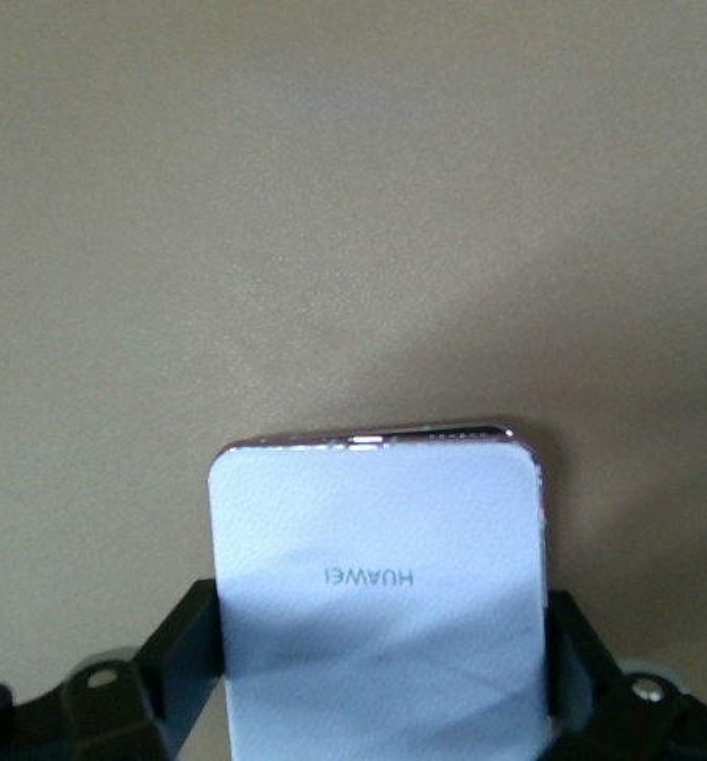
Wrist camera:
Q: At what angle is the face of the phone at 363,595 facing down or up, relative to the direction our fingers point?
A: up by 7°
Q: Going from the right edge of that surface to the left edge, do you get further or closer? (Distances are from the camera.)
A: further
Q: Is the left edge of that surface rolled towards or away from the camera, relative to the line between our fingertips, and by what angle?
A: away by 8°
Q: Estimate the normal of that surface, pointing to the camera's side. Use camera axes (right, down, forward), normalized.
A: x=-0.26, y=0.00, z=-0.97
